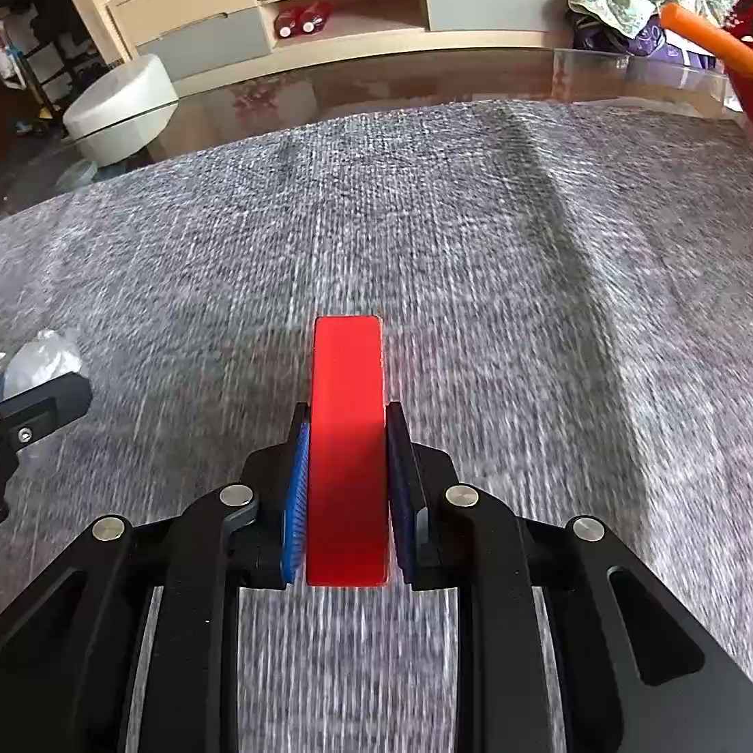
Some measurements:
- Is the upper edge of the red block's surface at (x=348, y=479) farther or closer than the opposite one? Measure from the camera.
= Farther
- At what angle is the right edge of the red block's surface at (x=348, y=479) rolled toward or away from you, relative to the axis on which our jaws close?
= Toward by 3°
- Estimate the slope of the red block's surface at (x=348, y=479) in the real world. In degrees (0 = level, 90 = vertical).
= 8°
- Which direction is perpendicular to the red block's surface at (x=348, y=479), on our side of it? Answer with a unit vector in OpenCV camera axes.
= x=0.02, y=-0.42, z=-0.91
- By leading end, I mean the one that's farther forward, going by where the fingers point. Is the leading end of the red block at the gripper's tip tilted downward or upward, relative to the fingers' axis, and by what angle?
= Up by 42°
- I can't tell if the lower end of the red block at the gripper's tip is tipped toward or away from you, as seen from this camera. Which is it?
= Toward
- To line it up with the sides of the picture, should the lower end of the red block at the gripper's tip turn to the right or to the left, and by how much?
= Turn it left by 2°
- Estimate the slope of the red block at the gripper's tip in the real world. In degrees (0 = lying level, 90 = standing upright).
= 0°
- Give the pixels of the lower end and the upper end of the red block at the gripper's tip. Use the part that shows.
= (x=351, y=586) and (x=344, y=317)
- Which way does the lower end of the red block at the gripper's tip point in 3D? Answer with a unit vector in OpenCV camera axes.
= x=0.06, y=0.90, z=-0.42
